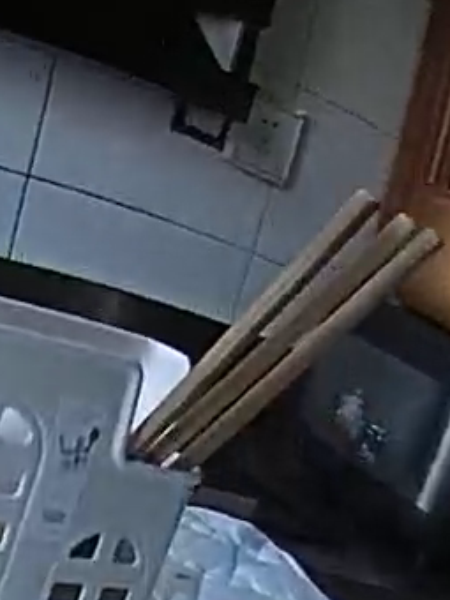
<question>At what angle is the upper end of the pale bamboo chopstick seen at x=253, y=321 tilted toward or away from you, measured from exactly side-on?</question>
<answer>toward me by 18°</answer>
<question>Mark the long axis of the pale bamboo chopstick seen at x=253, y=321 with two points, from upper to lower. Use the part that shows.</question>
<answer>x=372, y=195 and x=132, y=450</answer>
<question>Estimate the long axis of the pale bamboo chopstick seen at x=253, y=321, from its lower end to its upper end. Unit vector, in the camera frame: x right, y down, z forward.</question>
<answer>[0.64, -0.71, -0.31]</answer>
